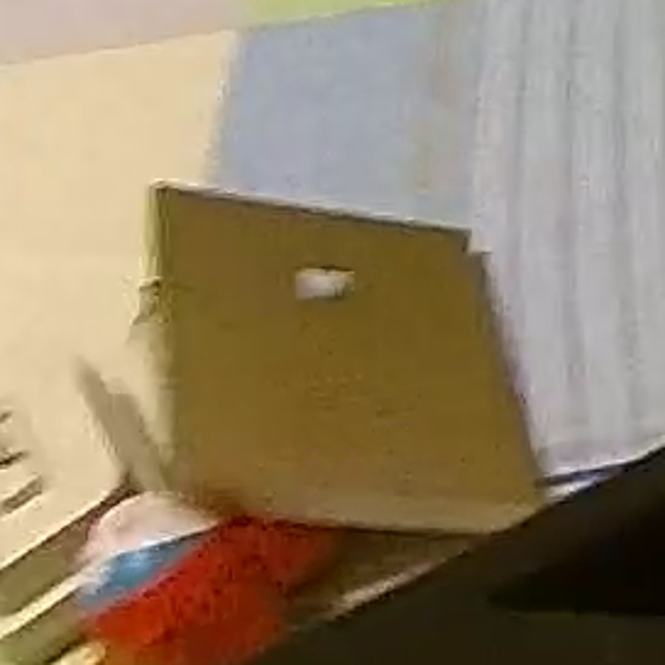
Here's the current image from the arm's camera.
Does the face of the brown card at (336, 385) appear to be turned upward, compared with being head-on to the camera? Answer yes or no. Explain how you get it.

Normal (right, down, forward): x=0.19, y=-0.69, z=-0.69
Result: yes

